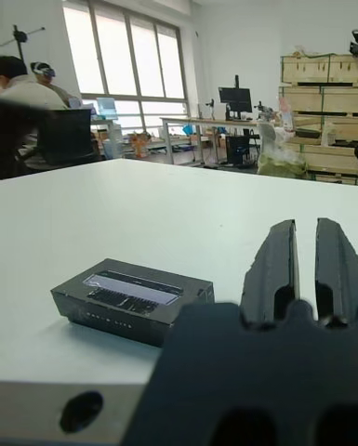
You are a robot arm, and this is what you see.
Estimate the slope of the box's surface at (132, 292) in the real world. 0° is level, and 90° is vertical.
8 degrees
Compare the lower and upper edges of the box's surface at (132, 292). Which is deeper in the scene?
upper
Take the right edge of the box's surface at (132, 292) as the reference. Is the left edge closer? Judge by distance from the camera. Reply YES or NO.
NO
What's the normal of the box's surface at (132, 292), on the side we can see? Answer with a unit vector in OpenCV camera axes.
x=-0.20, y=-0.88, z=-0.44
